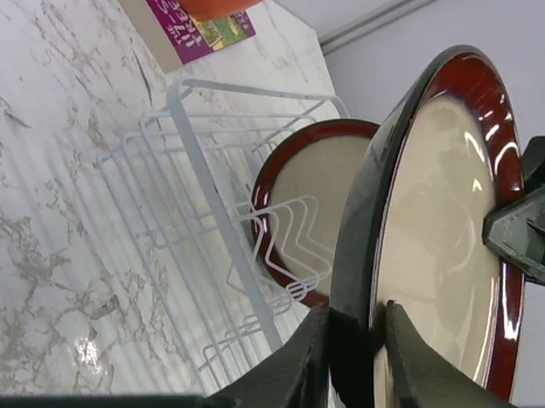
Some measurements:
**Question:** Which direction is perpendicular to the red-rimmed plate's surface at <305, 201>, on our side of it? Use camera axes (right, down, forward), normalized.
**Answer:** x=-0.30, y=0.10, z=-0.95

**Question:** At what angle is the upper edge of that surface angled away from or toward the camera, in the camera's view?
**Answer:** 6 degrees toward the camera

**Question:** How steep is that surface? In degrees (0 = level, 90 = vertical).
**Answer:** 78 degrees

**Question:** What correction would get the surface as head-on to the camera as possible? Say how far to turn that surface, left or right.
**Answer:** turn it 13 degrees right

